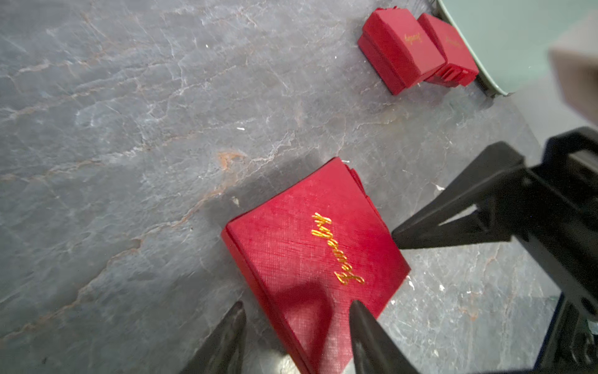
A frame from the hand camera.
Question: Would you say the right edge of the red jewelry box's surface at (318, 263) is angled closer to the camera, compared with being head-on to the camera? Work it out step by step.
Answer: Normal (right, down, forward): (0.42, -0.31, -0.85)
Result: No

